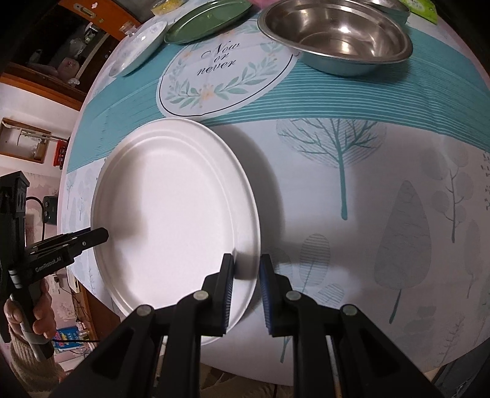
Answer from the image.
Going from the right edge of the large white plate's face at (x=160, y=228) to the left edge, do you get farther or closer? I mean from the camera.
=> Farther.
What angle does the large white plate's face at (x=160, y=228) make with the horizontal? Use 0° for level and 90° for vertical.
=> 2 degrees.
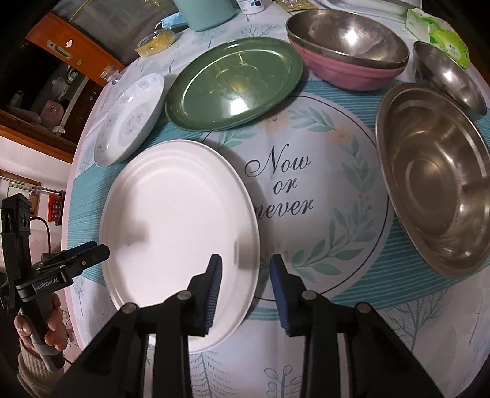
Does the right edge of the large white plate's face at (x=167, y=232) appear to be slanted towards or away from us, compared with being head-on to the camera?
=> Towards.
